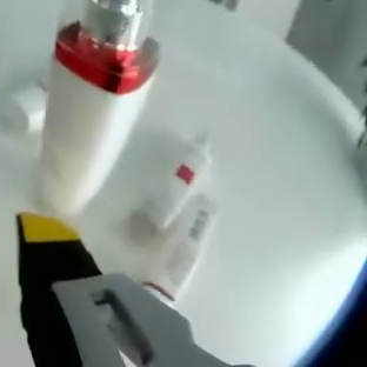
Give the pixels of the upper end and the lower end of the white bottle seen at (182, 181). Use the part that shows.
(210, 136) and (150, 222)
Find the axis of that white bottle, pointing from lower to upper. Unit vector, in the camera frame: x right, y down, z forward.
x=0.42, y=-0.58, z=0.69
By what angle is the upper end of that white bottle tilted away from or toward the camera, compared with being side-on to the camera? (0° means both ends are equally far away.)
Away by 46°.
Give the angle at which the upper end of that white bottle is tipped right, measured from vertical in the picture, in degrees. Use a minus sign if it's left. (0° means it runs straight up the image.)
35
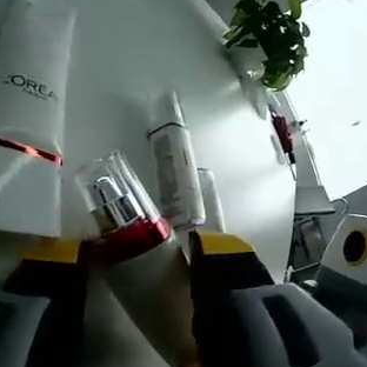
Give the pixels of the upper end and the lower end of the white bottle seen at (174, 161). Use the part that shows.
(161, 93) and (185, 228)
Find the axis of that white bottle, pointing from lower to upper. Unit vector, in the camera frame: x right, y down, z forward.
x=-0.17, y=-0.95, z=0.26
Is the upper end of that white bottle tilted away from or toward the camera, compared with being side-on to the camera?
Away.
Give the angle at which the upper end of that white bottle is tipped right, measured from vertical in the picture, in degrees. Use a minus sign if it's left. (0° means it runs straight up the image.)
-10
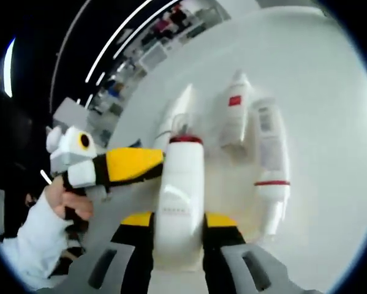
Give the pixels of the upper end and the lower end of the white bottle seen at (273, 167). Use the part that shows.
(262, 99) and (267, 236)
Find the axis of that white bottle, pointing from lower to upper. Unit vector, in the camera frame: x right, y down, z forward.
x=0.17, y=-0.91, z=0.39
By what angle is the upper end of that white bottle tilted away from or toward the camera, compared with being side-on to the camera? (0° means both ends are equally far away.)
Away by 21°.
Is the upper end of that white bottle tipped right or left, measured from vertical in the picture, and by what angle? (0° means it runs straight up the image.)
Left by 2°.
